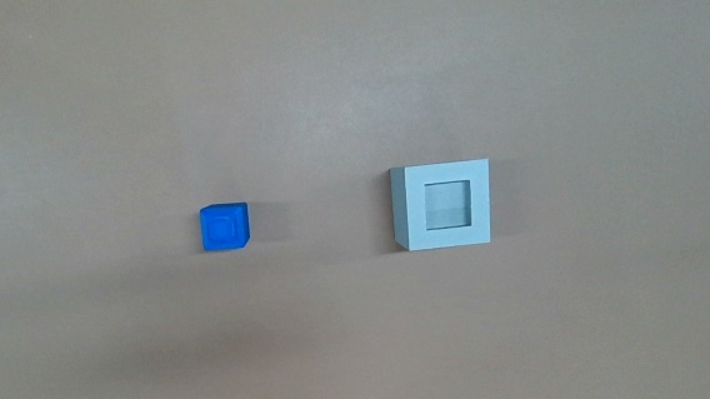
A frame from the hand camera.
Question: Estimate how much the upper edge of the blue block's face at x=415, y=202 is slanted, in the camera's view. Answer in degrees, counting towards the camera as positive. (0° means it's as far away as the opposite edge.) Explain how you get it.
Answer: Normal (right, down, forward): (0.13, 0.05, -0.99)
Result: 4

